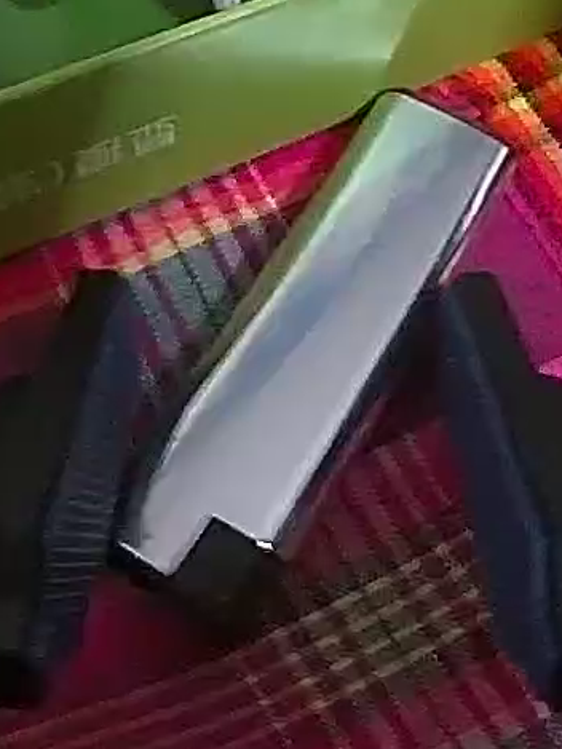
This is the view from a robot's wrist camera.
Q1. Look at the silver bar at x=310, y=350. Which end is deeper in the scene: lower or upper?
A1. upper

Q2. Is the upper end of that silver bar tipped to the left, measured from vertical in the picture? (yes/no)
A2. no

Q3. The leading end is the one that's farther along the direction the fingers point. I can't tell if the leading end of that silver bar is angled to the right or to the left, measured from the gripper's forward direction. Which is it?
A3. right

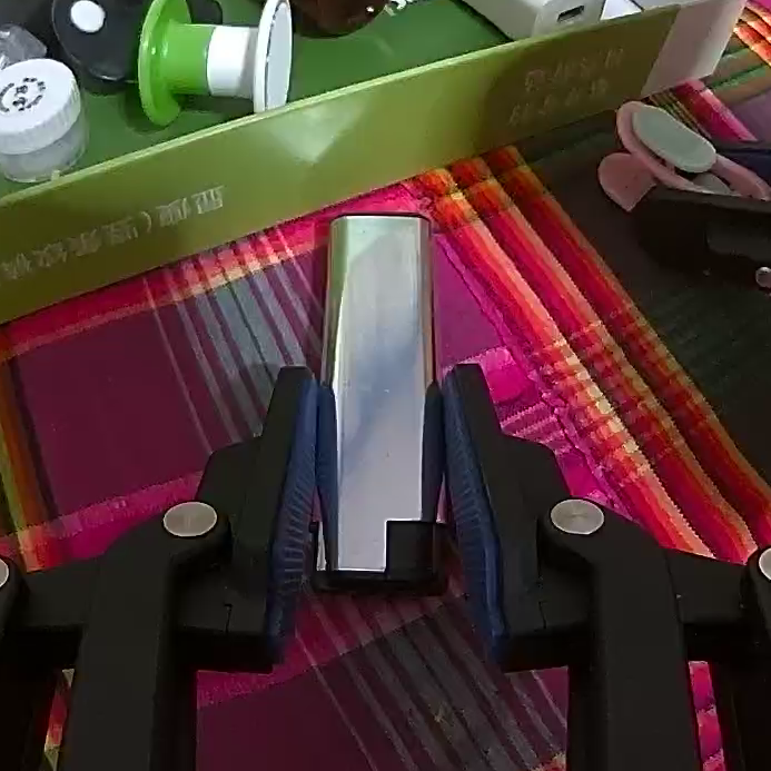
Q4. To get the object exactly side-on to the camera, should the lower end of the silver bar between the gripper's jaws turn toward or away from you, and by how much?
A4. turn it 23 degrees away from me

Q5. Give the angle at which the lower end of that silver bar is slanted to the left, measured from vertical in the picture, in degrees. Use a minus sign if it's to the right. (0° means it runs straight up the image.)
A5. -2

